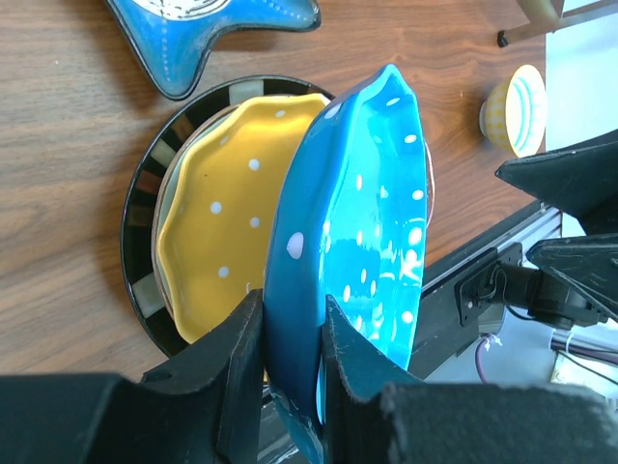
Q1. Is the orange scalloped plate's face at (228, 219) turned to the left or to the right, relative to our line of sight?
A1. Right.

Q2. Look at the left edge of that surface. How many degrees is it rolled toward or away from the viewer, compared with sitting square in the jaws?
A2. 38 degrees toward.

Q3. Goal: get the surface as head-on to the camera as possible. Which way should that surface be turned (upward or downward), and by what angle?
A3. Turn it 6 degrees up.

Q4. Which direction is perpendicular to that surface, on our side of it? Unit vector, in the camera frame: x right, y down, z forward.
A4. [0.61, 0.12, -0.79]

